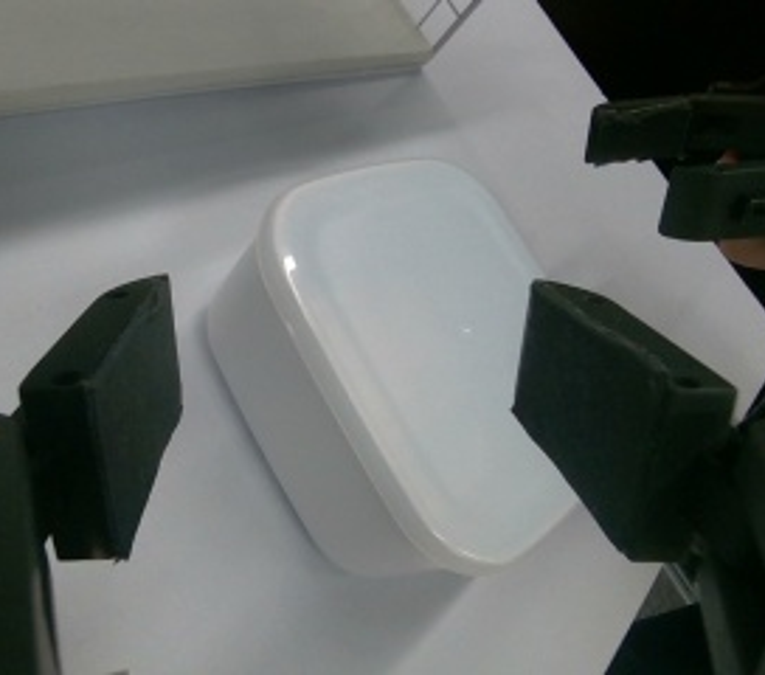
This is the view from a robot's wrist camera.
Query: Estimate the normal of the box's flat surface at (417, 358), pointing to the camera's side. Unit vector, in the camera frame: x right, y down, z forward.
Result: (0.59, -0.39, -0.71)
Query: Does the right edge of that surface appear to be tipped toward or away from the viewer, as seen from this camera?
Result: away
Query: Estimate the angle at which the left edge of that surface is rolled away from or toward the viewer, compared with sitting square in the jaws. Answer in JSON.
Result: {"direction": "toward", "degrees": 30}
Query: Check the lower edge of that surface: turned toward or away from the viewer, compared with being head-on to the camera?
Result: toward
